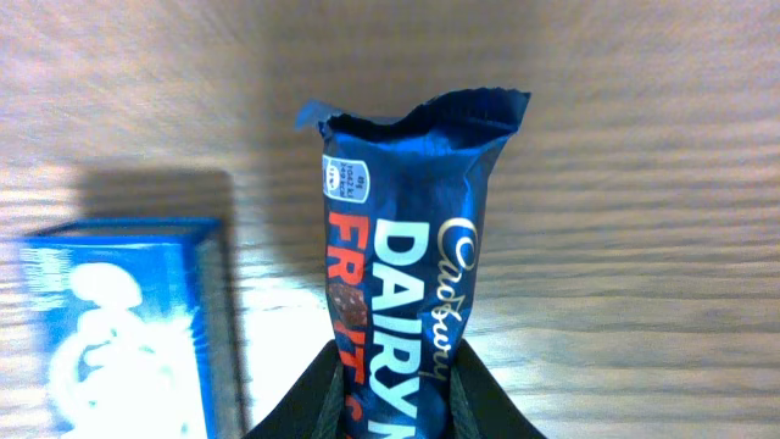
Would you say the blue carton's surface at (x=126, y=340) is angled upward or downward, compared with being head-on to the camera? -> Down.
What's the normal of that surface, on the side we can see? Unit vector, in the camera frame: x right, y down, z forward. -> (0.04, 0.23, -0.97)
